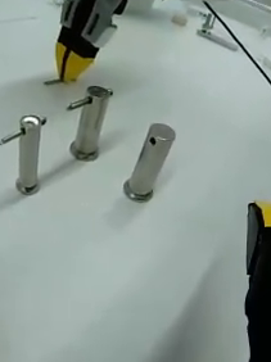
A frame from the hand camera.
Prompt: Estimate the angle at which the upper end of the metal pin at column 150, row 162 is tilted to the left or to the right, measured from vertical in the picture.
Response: 23 degrees to the right.

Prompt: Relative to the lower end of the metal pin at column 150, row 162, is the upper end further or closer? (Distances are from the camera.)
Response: Closer.

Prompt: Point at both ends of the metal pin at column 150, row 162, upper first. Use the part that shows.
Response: column 165, row 124 and column 133, row 200

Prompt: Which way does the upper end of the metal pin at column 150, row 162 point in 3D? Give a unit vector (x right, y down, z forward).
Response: [0.26, -0.66, -0.70]

